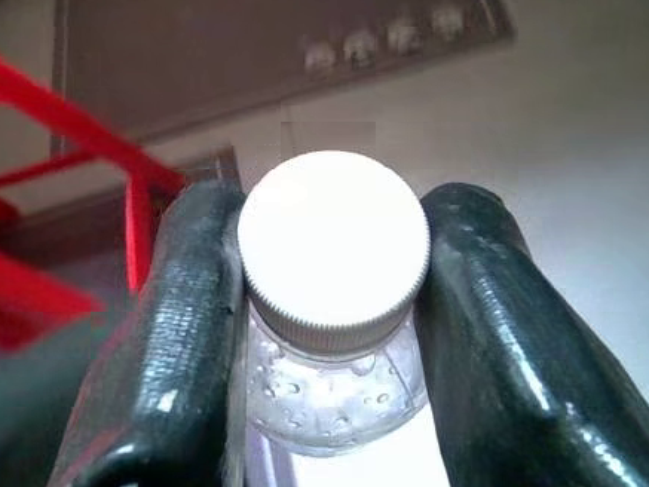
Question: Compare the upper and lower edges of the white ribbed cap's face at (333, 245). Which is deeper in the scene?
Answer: the upper edge

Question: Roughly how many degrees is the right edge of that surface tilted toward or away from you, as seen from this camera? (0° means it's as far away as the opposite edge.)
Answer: 0 degrees

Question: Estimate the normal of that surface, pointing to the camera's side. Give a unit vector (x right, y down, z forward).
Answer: (-0.01, -0.49, -0.87)

